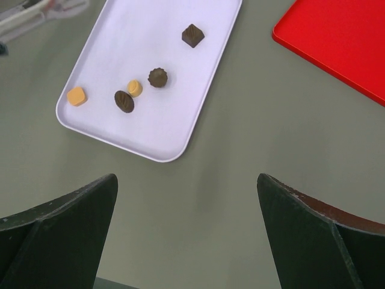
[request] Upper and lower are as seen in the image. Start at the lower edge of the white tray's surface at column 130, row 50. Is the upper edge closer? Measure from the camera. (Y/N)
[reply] N
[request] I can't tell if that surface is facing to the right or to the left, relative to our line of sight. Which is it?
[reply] To the left
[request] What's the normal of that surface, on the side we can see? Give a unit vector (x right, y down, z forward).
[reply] x=-0.13, y=-0.20, z=-0.97
